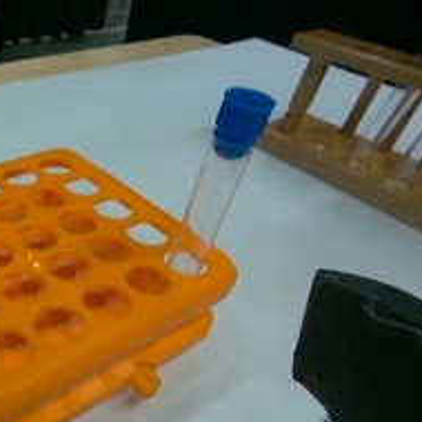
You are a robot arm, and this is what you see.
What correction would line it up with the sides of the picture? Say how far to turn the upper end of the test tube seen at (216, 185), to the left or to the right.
Turn it 22 degrees left
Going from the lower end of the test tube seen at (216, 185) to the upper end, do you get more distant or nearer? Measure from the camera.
Nearer
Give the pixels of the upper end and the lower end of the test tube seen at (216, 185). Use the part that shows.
(255, 89) and (181, 272)
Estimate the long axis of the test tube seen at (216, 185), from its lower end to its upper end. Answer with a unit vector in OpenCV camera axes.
(0.29, -0.79, -0.54)
